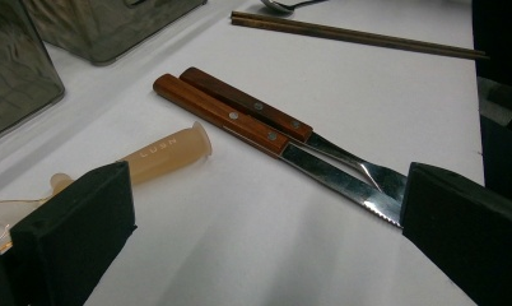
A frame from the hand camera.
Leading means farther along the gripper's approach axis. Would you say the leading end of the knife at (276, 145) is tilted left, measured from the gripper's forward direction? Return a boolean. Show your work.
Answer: Ends: left (156, 78); right (406, 218)
Axis, right to left (right, down, forward): [-0.85, -0.49, 0.20]
Fingers: [-0.05, -0.30, 0.95]
Result: True
